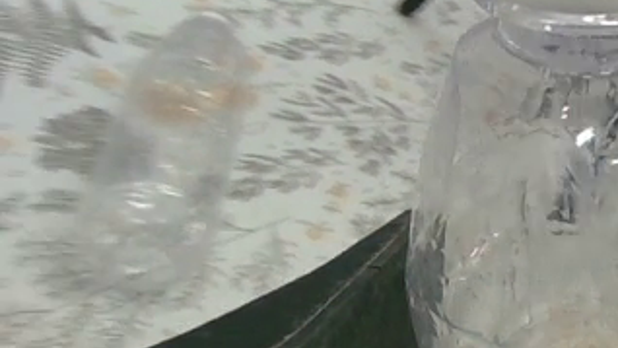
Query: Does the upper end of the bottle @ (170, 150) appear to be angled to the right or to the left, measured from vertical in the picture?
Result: to the right
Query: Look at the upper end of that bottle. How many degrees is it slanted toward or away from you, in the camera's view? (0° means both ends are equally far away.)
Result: 47 degrees away from me
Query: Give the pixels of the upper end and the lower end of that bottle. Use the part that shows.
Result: (214, 15) and (124, 294)
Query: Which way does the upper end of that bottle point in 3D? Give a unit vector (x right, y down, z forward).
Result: [0.08, -0.70, 0.71]
